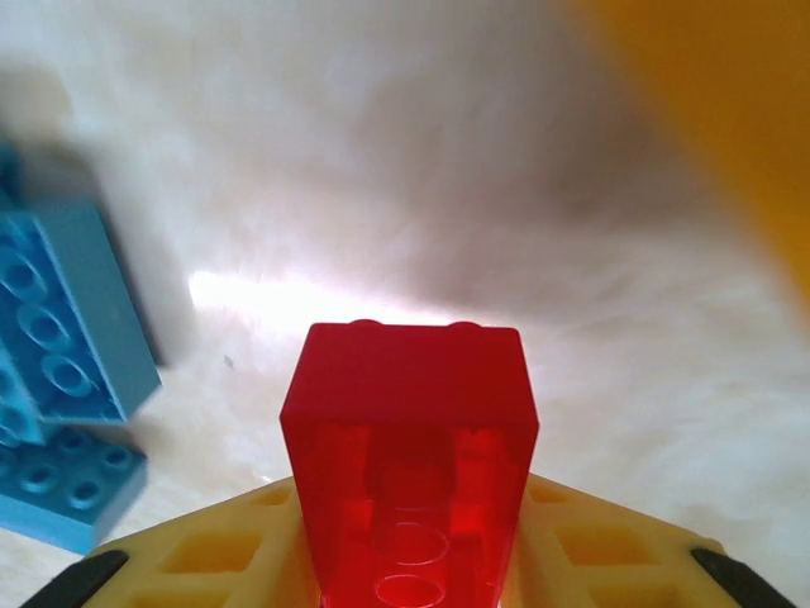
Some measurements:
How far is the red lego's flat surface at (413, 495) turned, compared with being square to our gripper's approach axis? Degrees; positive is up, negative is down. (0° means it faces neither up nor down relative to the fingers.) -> -6
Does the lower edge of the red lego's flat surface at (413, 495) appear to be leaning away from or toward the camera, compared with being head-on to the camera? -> away from the camera
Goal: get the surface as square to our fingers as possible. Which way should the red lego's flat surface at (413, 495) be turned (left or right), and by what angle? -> turn it right by 4 degrees
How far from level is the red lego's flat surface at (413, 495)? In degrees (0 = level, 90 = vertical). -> 6 degrees
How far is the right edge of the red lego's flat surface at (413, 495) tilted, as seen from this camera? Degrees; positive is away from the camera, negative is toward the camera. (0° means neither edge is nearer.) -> -6
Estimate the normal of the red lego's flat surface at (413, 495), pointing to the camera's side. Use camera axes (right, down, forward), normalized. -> (-0.07, 0.52, -0.85)
